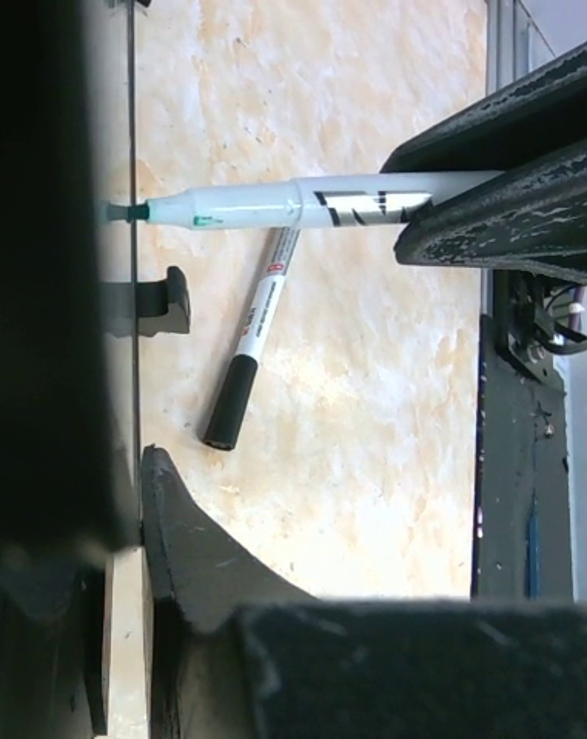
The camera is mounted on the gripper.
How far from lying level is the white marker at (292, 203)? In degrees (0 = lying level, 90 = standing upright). 34 degrees
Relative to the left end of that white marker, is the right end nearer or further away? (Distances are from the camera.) Further away
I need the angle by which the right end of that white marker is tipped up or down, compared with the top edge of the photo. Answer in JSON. {"direction": "up", "degrees": 4}
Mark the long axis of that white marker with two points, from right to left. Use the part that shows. (500, 188) and (108, 217)
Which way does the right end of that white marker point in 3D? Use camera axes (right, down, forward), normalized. [0.94, -0.10, 0.33]
